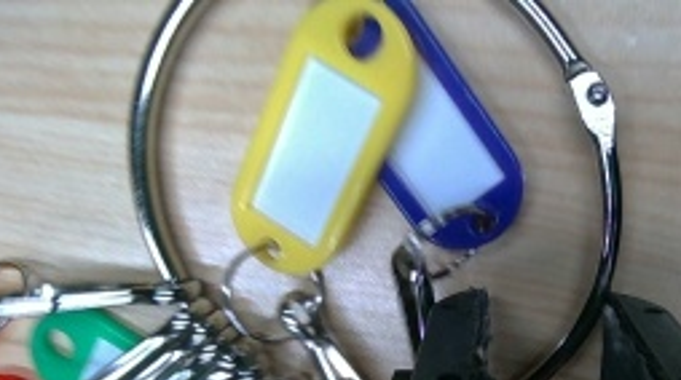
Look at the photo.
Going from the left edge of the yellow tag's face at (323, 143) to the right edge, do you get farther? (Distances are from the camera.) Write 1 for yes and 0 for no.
0
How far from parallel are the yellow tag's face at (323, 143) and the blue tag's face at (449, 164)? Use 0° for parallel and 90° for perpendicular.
2 deg
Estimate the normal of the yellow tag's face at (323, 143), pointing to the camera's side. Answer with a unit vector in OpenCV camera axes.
x=-0.33, y=0.14, z=-0.93
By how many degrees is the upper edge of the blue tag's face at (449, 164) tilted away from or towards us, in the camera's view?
towards by 4 deg
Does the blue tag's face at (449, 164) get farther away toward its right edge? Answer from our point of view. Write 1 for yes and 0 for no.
0
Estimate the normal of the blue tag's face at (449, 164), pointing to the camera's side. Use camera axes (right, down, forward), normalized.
x=-0.35, y=0.11, z=-0.93
